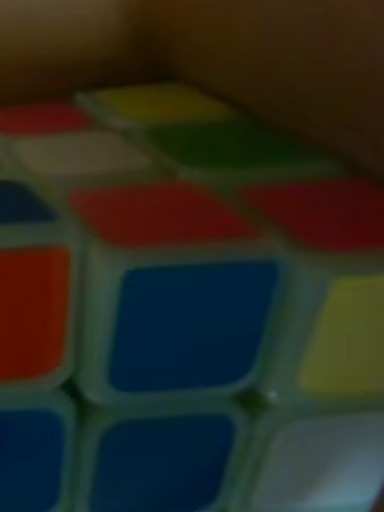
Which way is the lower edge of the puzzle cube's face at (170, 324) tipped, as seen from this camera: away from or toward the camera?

Away.

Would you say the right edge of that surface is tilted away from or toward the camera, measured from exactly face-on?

Away.

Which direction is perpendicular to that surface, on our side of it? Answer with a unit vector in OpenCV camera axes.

(0.41, 0.49, -0.77)

